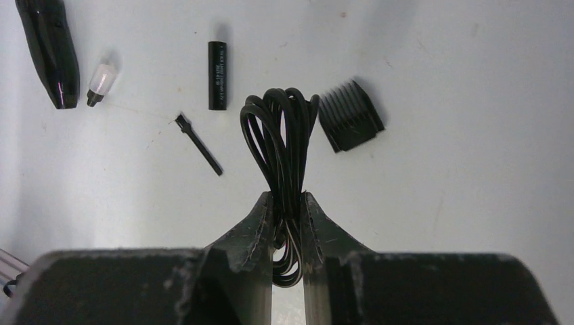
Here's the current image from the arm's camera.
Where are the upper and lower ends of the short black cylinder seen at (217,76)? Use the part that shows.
(217,41) and (217,110)
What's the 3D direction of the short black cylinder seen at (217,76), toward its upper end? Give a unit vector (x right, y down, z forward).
(0.04, -0.97, -0.22)
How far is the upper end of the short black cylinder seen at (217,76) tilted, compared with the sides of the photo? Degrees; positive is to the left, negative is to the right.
0
